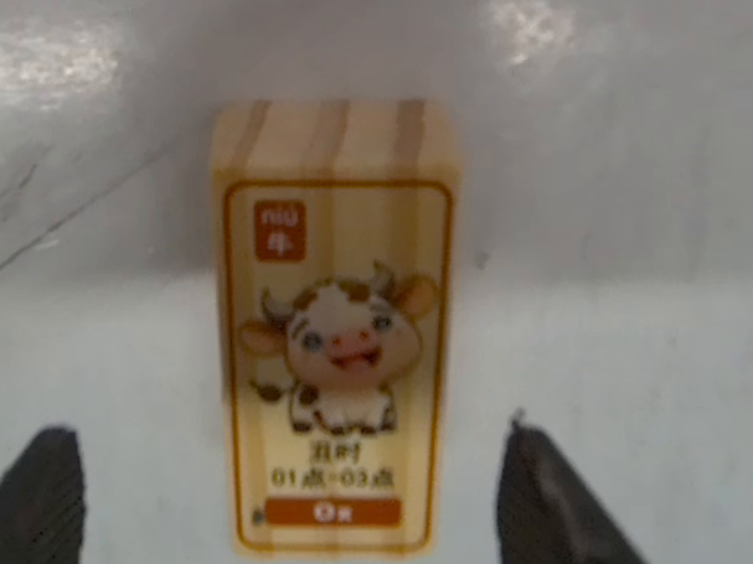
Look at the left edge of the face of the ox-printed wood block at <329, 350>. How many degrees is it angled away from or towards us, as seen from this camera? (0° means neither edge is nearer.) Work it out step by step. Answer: Normal (right, down, forward): (0.06, 0.63, -0.78)
Result: towards us by 1°
